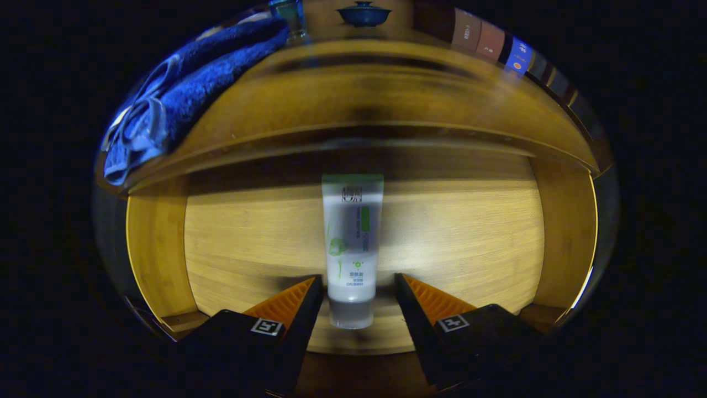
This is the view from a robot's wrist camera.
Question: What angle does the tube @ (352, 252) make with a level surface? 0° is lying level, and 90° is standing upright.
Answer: 9 degrees

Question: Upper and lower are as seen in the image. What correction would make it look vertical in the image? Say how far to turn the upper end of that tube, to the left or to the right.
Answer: turn it 1 degree left

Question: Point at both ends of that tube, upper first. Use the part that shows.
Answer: (354, 174) and (351, 329)

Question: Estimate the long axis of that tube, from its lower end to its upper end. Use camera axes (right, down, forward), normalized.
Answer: x=0.02, y=-1.00, z=0.02

